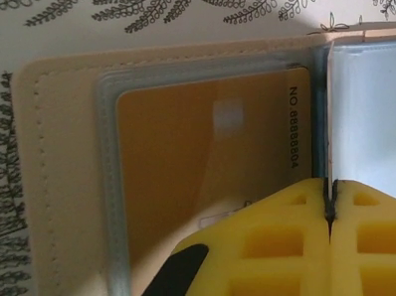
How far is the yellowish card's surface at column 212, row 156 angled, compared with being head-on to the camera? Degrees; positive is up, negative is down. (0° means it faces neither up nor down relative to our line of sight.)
-19

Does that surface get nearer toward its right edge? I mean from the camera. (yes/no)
no

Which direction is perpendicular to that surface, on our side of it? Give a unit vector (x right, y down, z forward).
(0.37, 0.29, -0.88)

